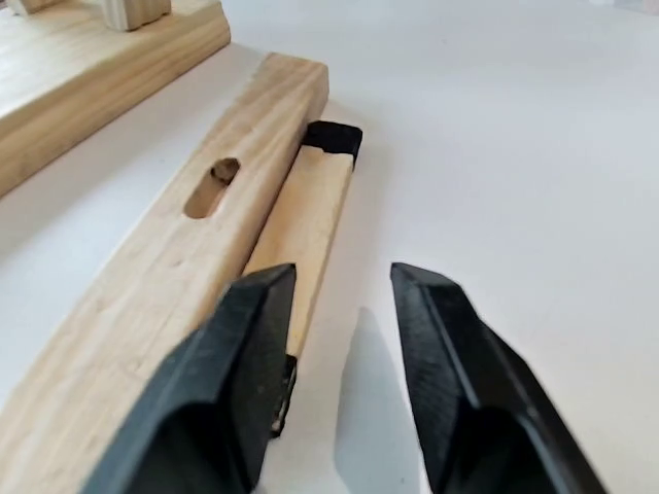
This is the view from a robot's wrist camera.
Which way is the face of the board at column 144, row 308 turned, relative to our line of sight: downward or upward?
Up.
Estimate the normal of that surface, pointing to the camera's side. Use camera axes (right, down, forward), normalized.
x=0.00, y=-0.58, z=-0.81
